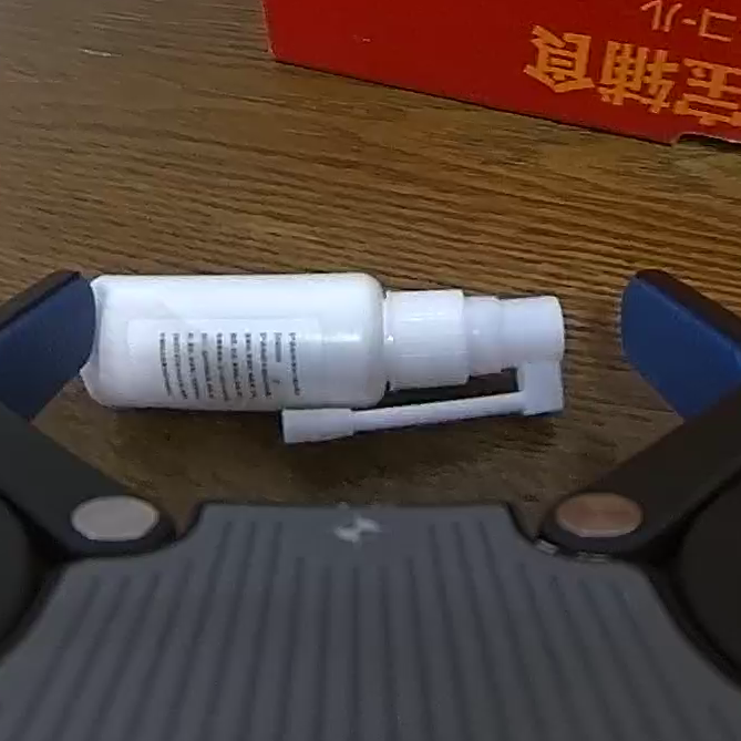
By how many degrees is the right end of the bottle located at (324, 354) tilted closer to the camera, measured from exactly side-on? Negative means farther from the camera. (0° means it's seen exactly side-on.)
-4
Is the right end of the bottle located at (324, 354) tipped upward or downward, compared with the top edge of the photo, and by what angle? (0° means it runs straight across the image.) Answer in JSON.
{"direction": "down", "degrees": 4}
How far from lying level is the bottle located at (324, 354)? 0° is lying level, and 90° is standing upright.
11 degrees
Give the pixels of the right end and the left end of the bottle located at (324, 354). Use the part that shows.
(564, 363) and (84, 328)
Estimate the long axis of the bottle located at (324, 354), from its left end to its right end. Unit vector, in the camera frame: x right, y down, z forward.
(0.99, 0.06, 0.12)
